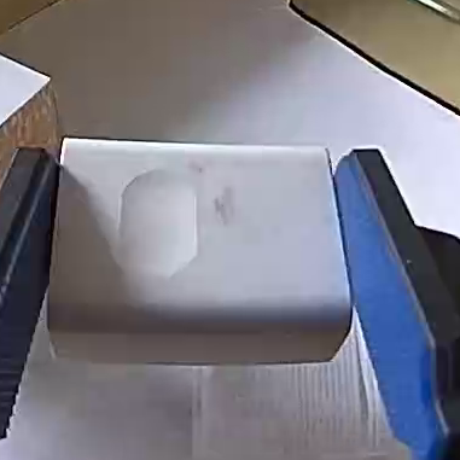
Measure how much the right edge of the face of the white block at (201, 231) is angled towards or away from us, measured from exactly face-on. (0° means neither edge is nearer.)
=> away by 4°
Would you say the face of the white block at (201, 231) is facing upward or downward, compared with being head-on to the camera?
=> up
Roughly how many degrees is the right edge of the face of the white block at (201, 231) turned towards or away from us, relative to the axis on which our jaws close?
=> away by 3°
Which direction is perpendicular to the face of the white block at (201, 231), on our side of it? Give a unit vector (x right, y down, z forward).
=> (0.10, -0.45, -0.89)
